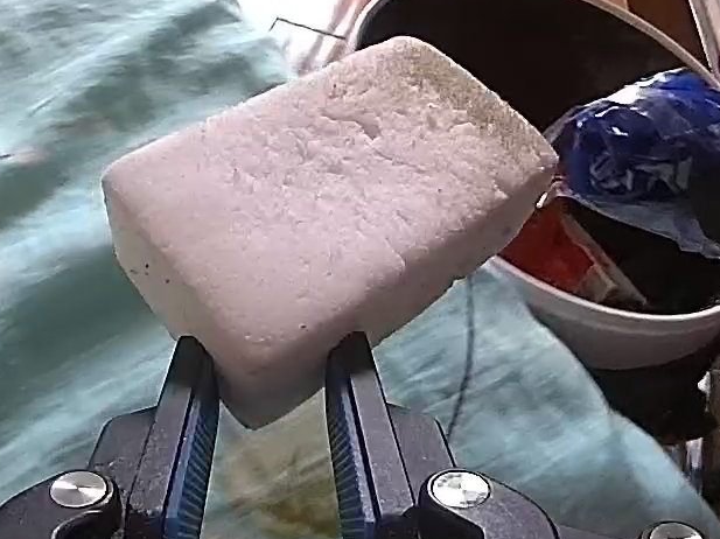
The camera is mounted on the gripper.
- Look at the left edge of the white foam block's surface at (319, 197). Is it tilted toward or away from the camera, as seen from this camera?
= Toward the camera
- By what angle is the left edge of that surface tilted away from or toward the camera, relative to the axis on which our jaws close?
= Toward the camera by 3°
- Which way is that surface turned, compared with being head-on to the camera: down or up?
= Up
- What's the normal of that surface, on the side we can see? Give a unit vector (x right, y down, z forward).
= (0.16, -0.54, -0.82)
